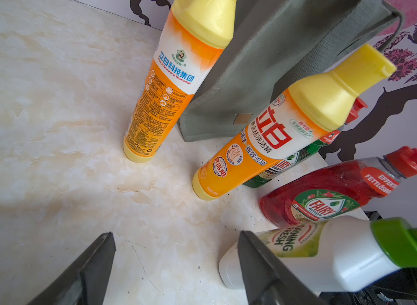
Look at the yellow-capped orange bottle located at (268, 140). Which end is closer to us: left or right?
The right end.
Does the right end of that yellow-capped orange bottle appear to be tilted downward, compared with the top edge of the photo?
No.
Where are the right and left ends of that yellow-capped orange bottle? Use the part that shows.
(384, 56) and (195, 192)
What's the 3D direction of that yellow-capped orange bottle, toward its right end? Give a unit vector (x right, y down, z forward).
(0.59, -0.53, -0.61)
